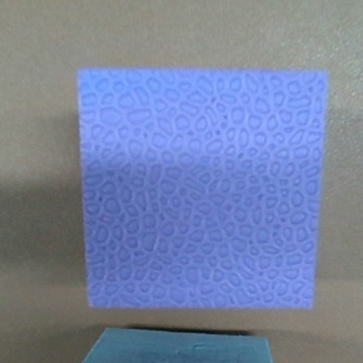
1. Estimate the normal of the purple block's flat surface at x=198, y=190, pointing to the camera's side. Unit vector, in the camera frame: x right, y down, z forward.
[-0.05, 0.07, -1.00]
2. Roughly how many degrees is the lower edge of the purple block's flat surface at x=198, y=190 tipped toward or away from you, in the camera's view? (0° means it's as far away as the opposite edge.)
5° away from me.
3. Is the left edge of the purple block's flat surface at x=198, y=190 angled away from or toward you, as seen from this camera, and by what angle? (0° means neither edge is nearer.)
1° away from me.
